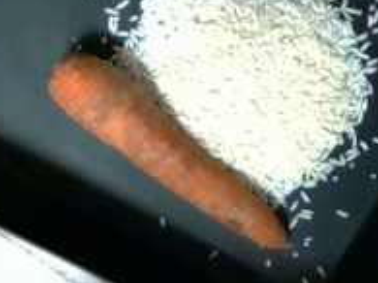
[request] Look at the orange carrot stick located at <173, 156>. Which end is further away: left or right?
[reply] Right
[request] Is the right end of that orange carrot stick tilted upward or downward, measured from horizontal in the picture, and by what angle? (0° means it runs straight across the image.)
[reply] 38 degrees down
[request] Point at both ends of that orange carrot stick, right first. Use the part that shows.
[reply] <287, 246> and <57, 64>
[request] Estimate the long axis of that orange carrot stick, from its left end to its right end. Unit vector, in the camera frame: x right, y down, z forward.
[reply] [0.74, 0.61, 0.28]
